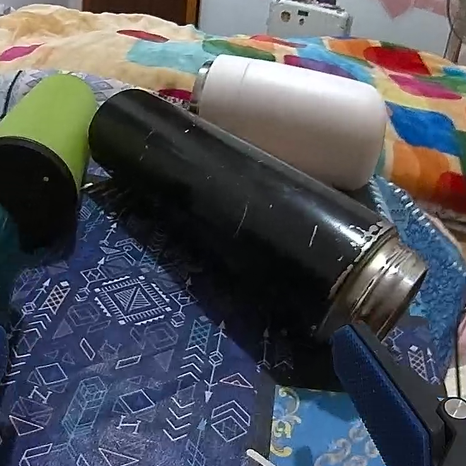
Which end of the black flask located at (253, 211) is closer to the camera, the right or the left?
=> The right end.
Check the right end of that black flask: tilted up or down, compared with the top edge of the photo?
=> Down.
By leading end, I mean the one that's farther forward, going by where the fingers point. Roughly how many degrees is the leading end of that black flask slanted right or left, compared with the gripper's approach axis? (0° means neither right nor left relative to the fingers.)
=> 38 degrees left.
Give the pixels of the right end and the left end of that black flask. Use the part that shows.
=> (403, 316) and (96, 111)
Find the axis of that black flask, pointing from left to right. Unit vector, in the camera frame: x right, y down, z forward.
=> x=0.69, y=0.50, z=-0.53
